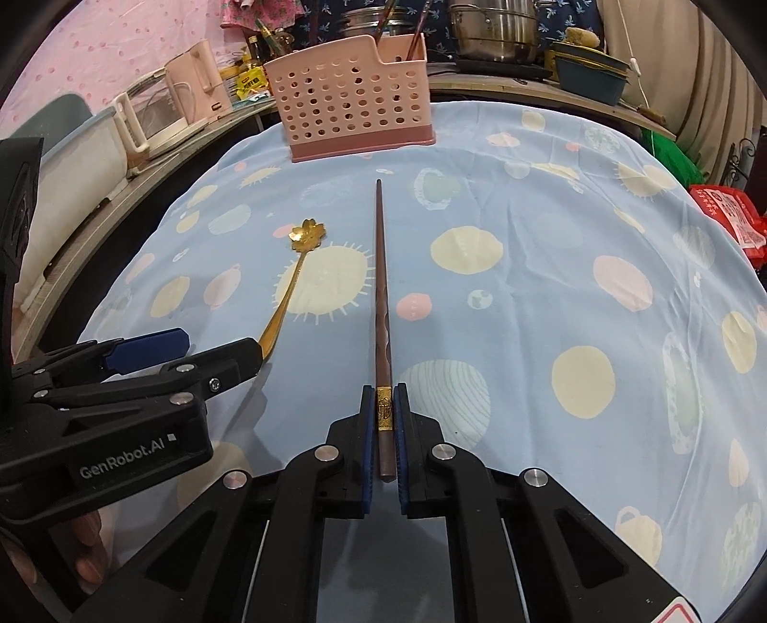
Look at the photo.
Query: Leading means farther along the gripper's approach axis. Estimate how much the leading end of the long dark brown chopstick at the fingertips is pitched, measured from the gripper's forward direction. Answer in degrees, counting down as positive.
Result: -34
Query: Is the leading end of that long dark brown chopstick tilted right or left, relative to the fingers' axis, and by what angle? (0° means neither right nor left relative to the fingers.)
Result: 2° left.
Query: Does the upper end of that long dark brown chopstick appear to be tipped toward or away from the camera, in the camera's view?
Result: Away.
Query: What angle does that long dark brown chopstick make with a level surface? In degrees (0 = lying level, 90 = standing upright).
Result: 4°.
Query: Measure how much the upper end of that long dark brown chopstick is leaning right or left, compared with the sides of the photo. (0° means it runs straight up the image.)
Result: 2° left.
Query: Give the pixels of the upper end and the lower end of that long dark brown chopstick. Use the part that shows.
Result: 378,179 and 386,481
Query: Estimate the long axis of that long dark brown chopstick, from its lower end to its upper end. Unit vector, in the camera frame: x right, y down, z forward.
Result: (-0.02, -0.73, 0.68)
